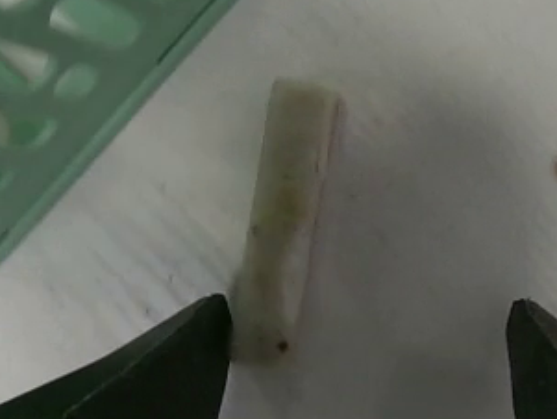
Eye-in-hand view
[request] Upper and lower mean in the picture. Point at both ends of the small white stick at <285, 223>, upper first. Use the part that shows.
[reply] <315, 84> and <255, 364>
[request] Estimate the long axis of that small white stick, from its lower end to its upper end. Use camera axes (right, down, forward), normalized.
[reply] (0.20, -0.97, -0.16)
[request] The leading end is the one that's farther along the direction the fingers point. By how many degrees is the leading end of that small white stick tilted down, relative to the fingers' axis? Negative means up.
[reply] -48
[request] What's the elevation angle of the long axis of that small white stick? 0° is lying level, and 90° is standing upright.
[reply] 3 degrees.
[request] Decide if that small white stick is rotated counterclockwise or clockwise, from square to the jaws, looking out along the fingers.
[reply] Clockwise.
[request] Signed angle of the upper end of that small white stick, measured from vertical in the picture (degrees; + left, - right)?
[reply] -12
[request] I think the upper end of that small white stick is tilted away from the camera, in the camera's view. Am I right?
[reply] No.
